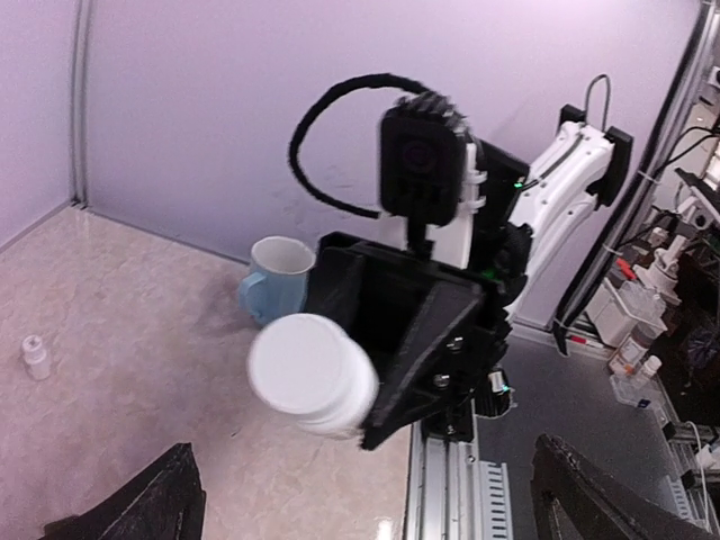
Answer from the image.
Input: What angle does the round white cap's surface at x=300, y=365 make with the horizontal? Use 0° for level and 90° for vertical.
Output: 37 degrees
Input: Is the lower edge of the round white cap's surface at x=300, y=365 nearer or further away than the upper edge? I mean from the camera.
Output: nearer
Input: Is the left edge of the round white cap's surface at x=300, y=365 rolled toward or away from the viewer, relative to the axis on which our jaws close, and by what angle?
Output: 5 degrees away
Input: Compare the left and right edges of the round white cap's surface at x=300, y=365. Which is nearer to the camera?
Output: right
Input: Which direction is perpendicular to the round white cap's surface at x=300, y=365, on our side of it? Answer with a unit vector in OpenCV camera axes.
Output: (-0.11, -0.42, -0.90)
